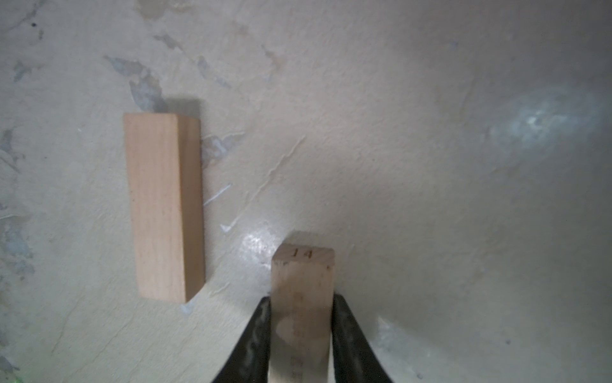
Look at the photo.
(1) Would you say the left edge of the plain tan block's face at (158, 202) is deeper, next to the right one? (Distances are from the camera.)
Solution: yes
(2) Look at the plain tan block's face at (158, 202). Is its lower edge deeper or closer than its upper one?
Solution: deeper
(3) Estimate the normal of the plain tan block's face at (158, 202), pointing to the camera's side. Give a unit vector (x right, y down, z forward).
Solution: [-0.14, 0.17, -0.98]
